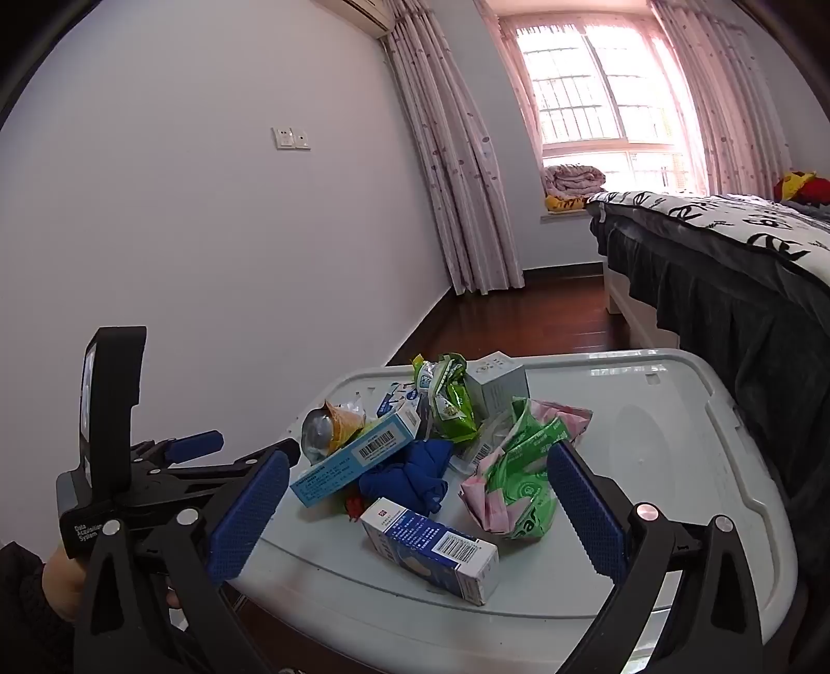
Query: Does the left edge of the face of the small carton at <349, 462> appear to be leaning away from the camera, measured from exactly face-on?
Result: yes
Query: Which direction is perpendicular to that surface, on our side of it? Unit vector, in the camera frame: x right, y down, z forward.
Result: [-0.08, -0.03, -1.00]
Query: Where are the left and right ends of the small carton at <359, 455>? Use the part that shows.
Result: <297, 497> and <422, 412>
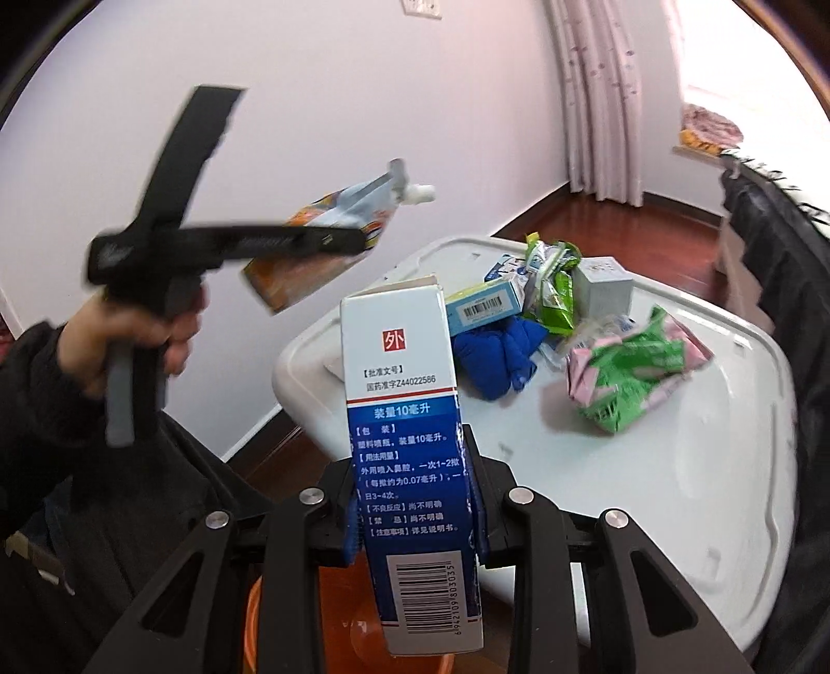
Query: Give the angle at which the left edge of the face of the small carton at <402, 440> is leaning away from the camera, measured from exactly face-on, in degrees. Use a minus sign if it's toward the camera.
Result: 9
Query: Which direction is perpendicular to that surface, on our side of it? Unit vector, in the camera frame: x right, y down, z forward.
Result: [-0.11, -0.26, -0.96]
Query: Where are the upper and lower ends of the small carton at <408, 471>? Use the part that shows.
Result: <381, 281> and <442, 655>
